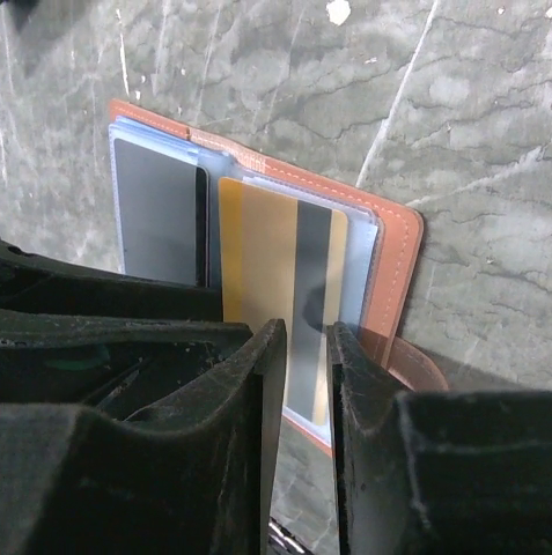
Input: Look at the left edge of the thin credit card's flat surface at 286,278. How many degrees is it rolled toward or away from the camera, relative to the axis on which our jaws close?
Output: 35 degrees away
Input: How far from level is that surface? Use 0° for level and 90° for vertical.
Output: 4 degrees
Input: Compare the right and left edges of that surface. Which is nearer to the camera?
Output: right
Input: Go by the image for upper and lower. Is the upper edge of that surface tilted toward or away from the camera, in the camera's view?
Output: toward
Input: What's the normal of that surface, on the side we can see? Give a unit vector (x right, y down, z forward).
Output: (-0.65, 0.32, -0.69)
